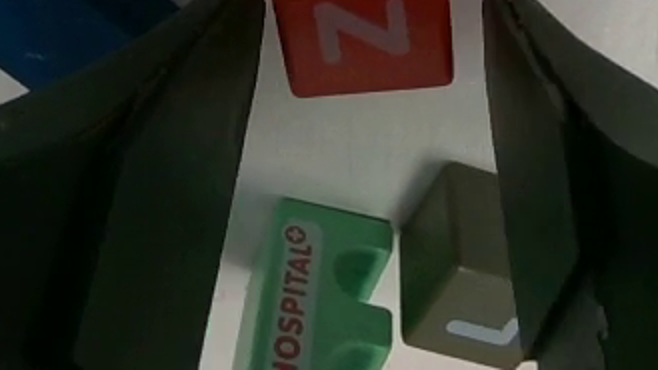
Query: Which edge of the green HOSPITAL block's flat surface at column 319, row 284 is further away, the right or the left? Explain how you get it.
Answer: Normal (right, down, forward): [0.27, -0.65, -0.71]
Result: The right edge.
